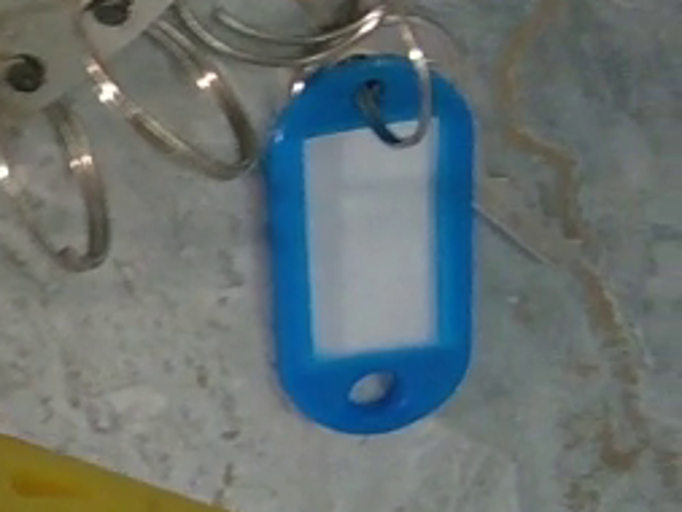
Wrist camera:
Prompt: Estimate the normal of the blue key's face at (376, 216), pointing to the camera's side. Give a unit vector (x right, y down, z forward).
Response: x=0.39, y=0.45, z=-0.80

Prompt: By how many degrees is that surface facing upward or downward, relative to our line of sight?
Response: down by 28 degrees

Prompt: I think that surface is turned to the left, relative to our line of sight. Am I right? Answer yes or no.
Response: no

